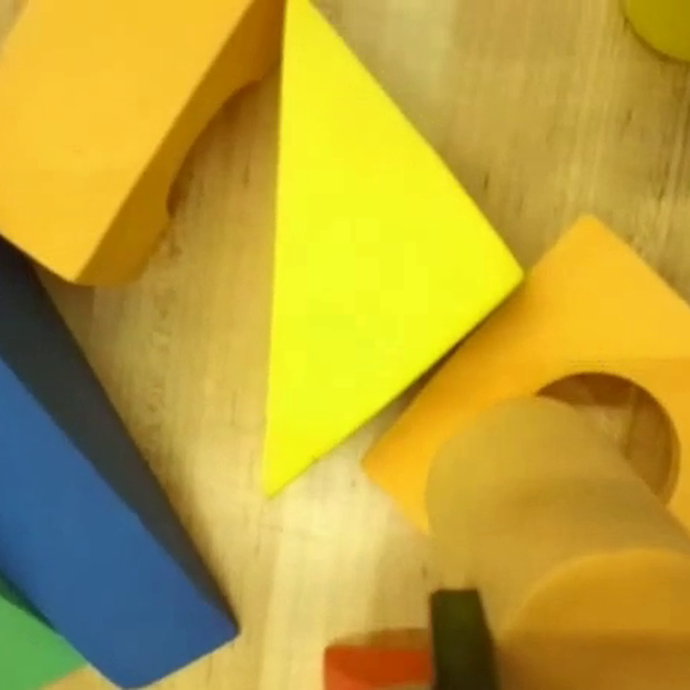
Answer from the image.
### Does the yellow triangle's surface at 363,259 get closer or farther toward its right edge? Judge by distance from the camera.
closer

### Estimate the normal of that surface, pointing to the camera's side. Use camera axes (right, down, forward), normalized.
[-0.19, 0.03, -0.98]

